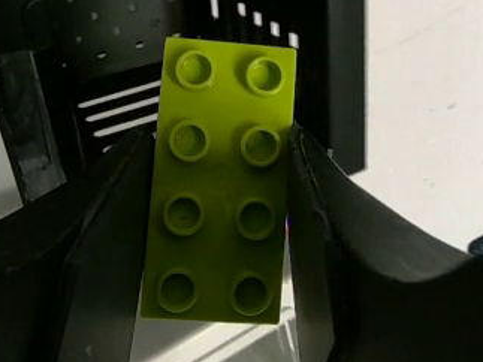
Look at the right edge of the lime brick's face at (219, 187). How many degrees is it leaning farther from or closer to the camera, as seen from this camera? 0 degrees.
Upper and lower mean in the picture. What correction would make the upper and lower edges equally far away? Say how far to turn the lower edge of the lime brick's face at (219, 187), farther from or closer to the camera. Turn it 1 degree closer to the camera.
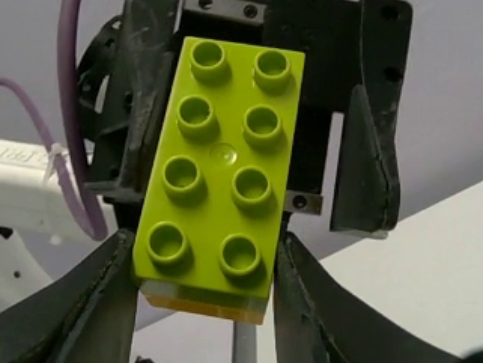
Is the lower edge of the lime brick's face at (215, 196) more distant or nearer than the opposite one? Nearer.
